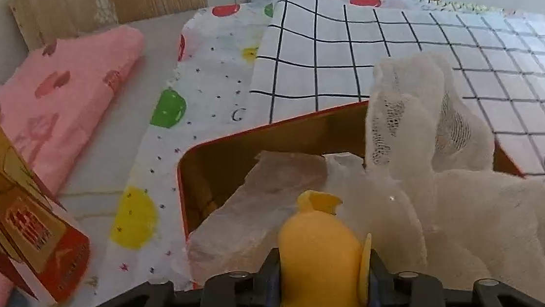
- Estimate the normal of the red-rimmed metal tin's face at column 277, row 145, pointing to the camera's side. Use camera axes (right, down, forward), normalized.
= x=0.27, y=0.62, z=-0.73
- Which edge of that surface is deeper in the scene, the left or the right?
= the right edge
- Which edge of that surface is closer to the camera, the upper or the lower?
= the upper edge
